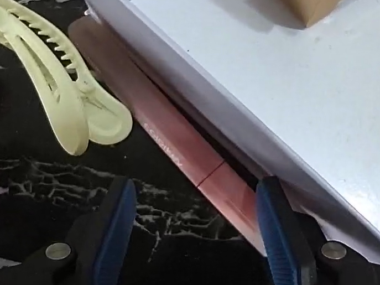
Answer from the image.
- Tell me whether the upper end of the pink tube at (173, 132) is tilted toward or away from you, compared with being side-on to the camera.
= Away
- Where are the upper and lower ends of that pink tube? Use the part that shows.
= (77, 19) and (273, 242)
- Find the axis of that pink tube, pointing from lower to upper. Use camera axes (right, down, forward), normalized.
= x=-0.66, y=-0.74, z=0.16
